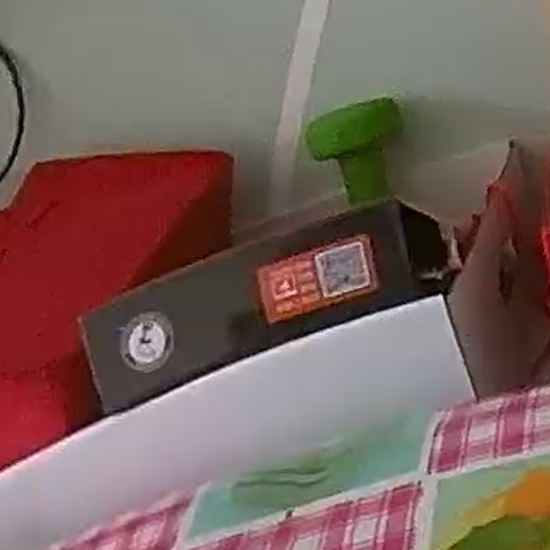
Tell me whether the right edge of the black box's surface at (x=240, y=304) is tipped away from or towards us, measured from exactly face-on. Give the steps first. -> Normal (right, down, forward): (-0.27, 0.02, -0.96)
Result: towards us
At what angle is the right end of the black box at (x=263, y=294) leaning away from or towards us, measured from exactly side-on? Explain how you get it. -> Ends: right (x=446, y=231); left (x=88, y=375)
Axis, left to right (right, down, forward): (0.91, -0.31, -0.27)
Result: towards us by 17°
